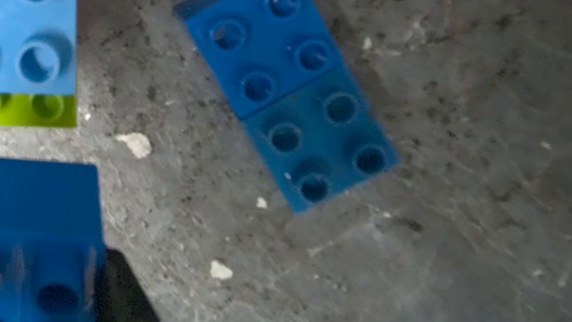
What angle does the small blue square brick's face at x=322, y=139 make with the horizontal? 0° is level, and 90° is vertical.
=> 2°
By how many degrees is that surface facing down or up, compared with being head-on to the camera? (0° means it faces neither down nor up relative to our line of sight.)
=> 24° down
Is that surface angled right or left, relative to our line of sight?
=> right
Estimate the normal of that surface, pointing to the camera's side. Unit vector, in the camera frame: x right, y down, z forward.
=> x=0.35, y=0.41, z=-0.84
